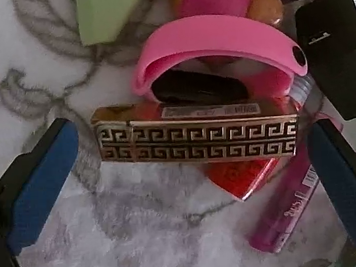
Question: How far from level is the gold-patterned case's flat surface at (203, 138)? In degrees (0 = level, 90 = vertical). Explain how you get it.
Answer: Normal (right, down, forward): x=-0.09, y=0.52, z=-0.85
Up: x=0.19, y=0.18, z=-0.96
Result: 26°.

